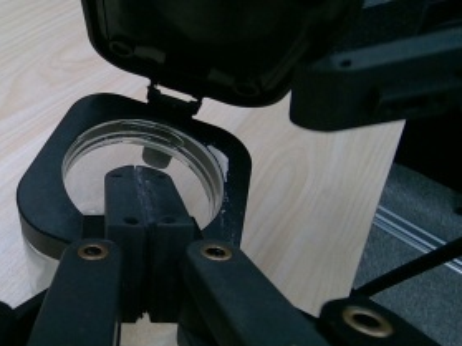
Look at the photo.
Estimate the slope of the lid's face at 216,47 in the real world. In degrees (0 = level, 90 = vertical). 70 degrees
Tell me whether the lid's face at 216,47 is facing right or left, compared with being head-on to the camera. left
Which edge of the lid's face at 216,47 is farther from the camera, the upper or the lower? lower
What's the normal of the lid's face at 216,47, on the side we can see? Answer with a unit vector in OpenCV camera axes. (-0.25, 0.86, -0.45)
